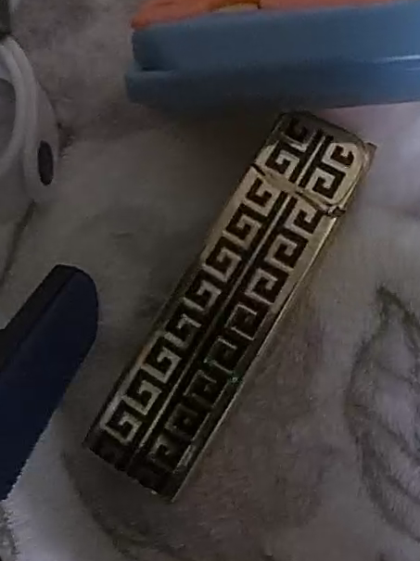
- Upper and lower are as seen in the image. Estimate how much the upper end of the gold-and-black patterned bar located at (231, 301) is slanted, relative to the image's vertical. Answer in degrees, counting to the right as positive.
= 31
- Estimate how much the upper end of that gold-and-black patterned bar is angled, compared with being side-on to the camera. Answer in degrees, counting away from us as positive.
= 1
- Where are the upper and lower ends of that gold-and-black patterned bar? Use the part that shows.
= (336, 124) and (126, 475)
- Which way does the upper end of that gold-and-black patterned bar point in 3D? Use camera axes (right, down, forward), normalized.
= (0.52, -0.85, 0.03)
